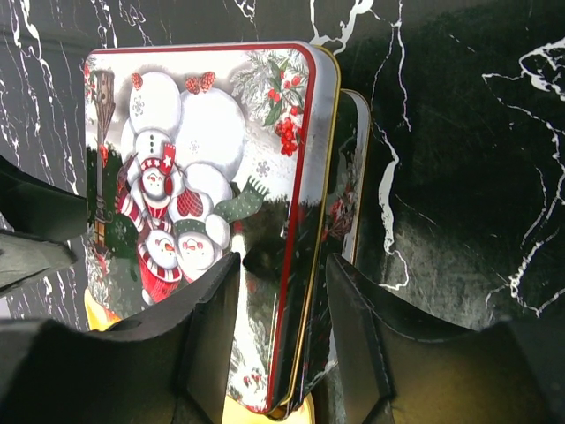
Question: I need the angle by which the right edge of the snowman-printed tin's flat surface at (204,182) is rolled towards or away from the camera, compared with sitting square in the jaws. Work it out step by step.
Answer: Normal (right, down, forward): (-0.57, 0.13, -0.81)
Line between the fingertips: (1.00, -0.01, -0.01)
Result: 34° towards.

